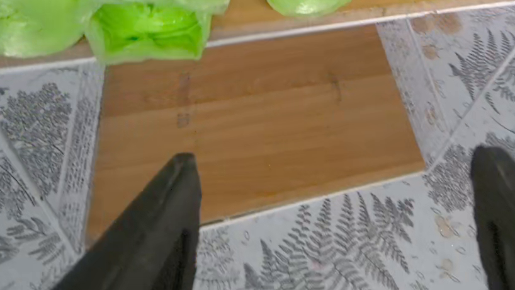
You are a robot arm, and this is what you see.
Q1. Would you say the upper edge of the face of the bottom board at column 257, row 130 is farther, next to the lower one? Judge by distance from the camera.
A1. yes

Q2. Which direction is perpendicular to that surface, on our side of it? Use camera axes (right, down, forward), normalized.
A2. (0.04, -0.36, -0.93)

